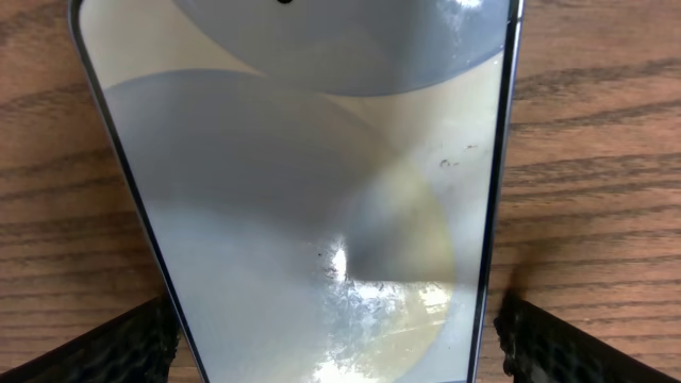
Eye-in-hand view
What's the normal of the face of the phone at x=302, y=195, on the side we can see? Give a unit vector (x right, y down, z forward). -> x=-0.03, y=0.42, z=-0.91
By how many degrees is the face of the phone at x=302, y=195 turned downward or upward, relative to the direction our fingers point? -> up by 1 degree
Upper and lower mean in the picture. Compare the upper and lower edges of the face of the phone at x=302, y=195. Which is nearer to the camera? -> upper
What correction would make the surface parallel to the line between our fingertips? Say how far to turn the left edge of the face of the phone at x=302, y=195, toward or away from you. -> turn it toward me by 1 degree
